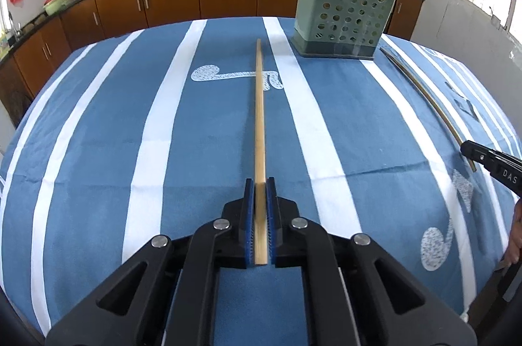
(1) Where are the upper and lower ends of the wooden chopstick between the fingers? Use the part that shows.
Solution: <258, 38> and <261, 264>
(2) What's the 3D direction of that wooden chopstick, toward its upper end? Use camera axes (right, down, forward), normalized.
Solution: x=-0.01, y=-0.88, z=0.48
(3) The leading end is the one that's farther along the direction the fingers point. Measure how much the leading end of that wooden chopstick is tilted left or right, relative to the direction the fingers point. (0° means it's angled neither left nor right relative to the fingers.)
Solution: 0°
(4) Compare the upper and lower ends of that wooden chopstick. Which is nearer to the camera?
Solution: lower
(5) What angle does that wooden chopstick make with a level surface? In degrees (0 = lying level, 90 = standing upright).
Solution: 1°
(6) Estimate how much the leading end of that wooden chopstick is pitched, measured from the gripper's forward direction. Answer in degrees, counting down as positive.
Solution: -35
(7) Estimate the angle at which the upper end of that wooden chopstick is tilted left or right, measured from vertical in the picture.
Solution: left by 1°
